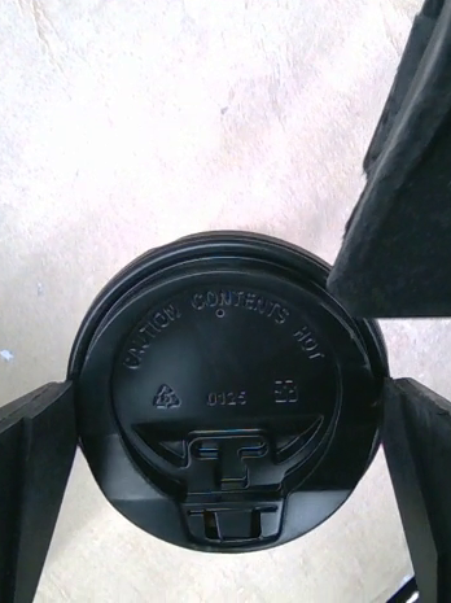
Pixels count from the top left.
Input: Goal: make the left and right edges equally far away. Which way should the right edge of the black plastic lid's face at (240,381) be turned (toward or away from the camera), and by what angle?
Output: Turn it 2° away from the camera.
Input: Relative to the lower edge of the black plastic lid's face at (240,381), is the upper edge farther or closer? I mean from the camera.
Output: Closer.
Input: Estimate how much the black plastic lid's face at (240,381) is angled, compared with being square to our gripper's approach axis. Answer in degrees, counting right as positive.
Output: 0
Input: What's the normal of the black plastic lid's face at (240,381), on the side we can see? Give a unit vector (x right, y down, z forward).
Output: (-0.06, 0.26, -0.96)
